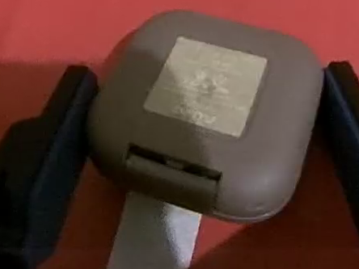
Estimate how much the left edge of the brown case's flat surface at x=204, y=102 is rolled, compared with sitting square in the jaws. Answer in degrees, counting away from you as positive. 3
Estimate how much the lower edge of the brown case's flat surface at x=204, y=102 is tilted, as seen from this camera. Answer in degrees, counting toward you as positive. 30
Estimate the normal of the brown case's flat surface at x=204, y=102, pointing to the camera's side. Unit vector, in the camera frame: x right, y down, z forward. [-0.09, -0.44, -0.89]
